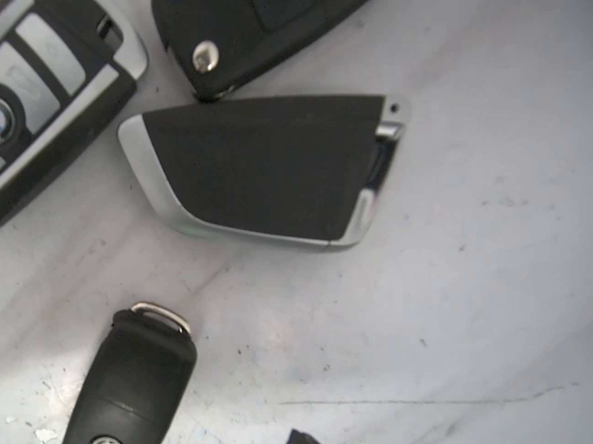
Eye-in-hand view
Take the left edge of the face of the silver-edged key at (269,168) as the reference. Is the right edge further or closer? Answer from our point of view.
further
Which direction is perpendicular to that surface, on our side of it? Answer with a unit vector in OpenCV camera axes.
(0.36, 0.05, -0.93)
